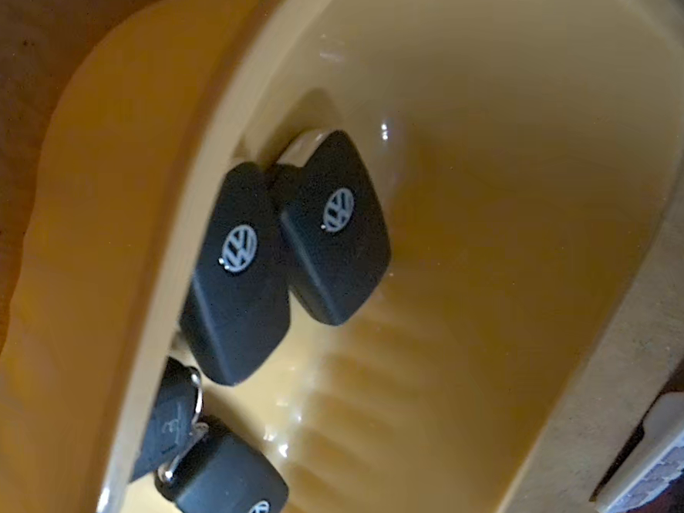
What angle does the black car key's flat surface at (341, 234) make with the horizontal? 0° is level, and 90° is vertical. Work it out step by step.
Normal (right, down, forward): x=0.81, y=0.22, z=-0.55
Up: x=0.81, y=0.32, z=-0.50
Result: 7 degrees.
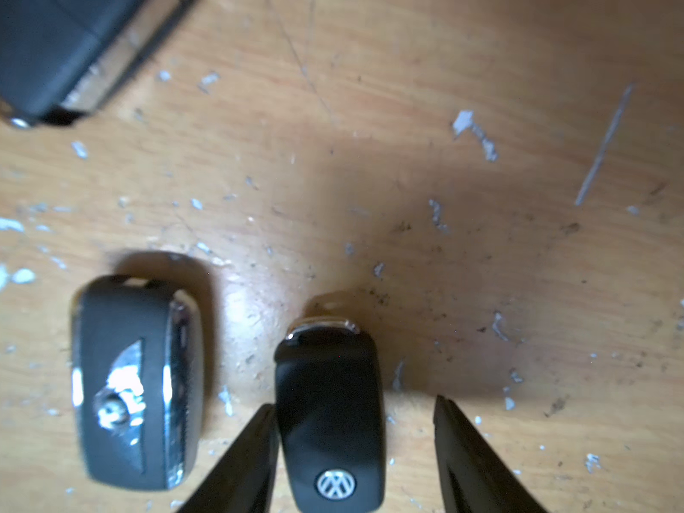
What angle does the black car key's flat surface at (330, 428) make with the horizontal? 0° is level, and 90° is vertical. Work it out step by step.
Normal (right, down, forward): x=-0.04, y=0.25, z=-0.97
Up: x=-0.01, y=0.29, z=-0.96
Result: 3 degrees.
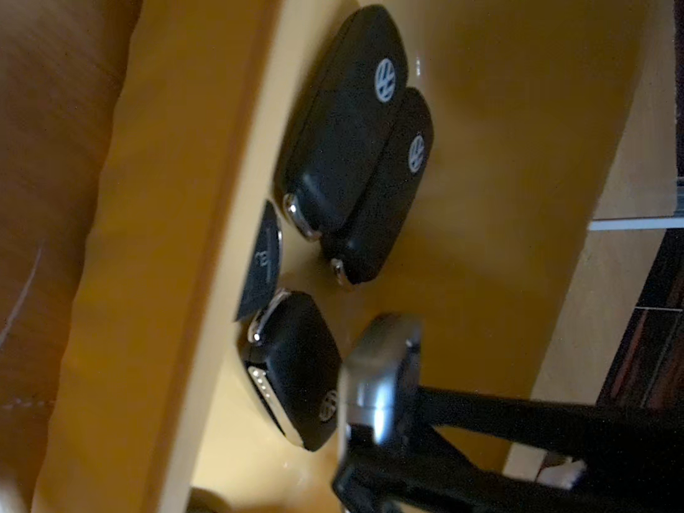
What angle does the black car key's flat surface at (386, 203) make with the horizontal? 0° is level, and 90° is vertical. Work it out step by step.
Normal (right, down, forward): x=0.87, y=0.09, z=-0.48
Up: x=0.87, y=0.08, z=-0.49
Result: 2 degrees.
